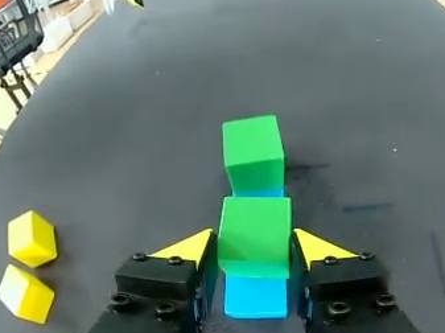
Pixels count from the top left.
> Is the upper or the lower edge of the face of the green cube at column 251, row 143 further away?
upper
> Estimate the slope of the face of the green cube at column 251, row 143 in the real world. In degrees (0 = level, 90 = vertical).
2 degrees
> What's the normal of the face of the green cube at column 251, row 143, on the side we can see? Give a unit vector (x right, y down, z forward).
x=-0.19, y=-0.54, z=-0.82
